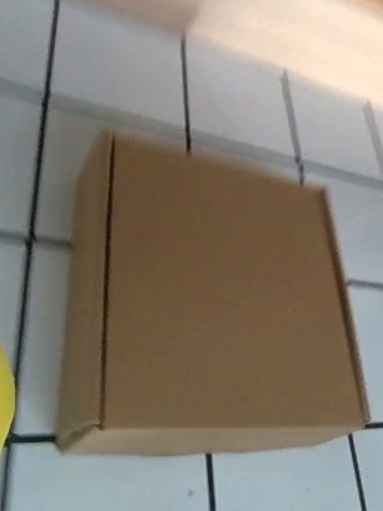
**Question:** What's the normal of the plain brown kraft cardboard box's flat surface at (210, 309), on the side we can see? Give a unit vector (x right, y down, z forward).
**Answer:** x=0.43, y=-0.41, z=-0.80

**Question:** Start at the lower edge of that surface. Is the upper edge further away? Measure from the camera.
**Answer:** Yes

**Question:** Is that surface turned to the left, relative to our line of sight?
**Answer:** No

